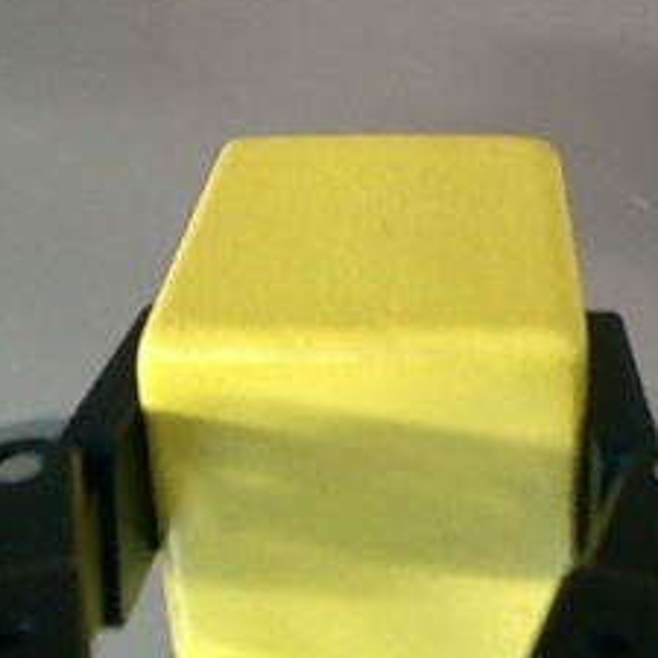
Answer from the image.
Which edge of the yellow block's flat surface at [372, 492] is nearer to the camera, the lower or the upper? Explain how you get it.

Normal (right, down, forward): (-0.07, 0.56, -0.83)
Result: The upper edge.

